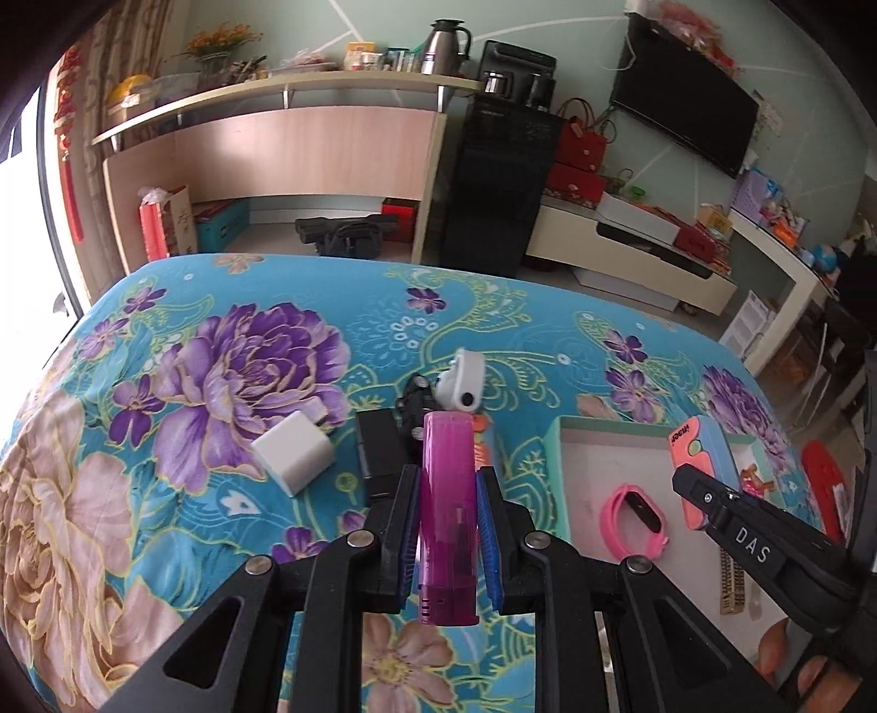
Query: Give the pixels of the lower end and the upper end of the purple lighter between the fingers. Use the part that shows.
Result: [446, 626] and [448, 411]
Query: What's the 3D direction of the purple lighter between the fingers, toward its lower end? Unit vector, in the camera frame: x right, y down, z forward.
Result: (-0.02, 0.81, -0.58)
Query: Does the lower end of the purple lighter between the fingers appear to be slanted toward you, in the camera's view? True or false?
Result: True
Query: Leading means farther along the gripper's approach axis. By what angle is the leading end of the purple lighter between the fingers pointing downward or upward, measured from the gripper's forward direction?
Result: Up by 44°
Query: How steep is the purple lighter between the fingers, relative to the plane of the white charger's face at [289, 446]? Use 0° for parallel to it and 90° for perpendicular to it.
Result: 13°
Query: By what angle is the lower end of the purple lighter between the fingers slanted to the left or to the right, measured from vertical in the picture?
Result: Left by 1°
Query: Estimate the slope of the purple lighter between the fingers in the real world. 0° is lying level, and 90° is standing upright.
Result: 11°
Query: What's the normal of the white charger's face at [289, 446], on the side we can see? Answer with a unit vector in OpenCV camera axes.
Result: (0.15, -0.74, -0.66)
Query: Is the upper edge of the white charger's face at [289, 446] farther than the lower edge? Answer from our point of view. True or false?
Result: True
